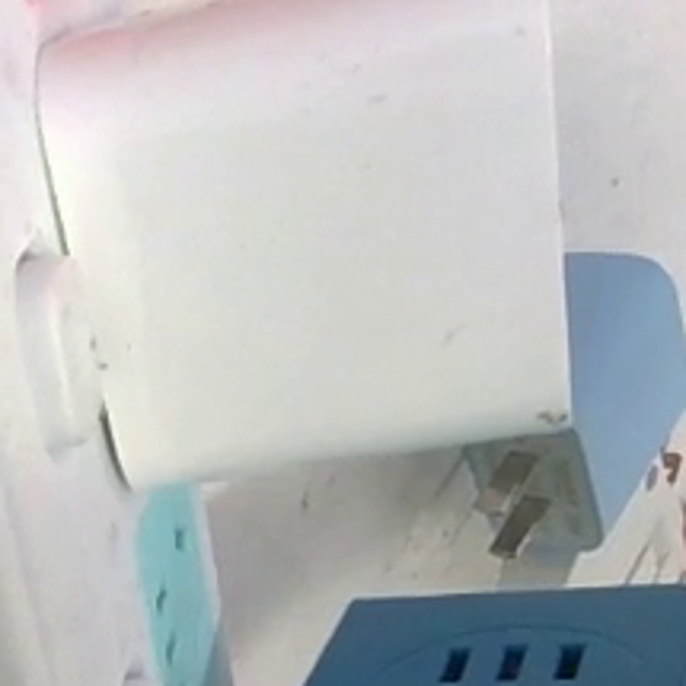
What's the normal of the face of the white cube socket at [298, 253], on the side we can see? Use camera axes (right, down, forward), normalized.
x=0.11, y=0.27, z=-0.96
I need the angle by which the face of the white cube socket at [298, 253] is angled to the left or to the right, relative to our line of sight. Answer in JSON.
{"direction": "right", "degrees": 5}
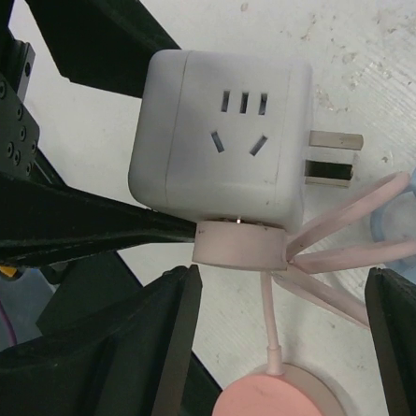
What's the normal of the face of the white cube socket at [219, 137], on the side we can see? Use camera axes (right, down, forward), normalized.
x=-0.29, y=-0.18, z=-0.94
